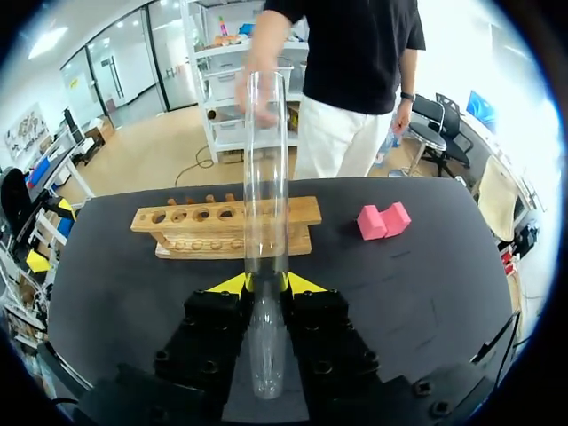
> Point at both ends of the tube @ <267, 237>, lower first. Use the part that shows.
<270, 398> and <267, 72>
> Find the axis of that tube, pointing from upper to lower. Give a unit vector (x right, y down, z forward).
[0.02, 1.00, -0.09]
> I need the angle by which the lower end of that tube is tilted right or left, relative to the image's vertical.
Right by 1°
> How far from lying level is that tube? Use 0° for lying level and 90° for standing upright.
31°
